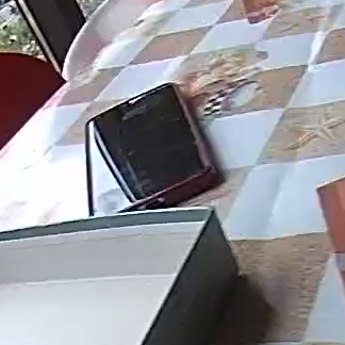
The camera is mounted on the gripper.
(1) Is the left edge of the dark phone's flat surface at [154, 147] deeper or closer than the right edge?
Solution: Deeper.
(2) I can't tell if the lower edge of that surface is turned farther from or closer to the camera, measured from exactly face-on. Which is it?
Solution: Closer.
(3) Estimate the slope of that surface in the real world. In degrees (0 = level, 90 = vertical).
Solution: 1 degree.
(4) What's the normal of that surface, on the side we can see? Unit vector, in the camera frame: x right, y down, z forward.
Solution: x=-0.39, y=-0.80, z=-0.46
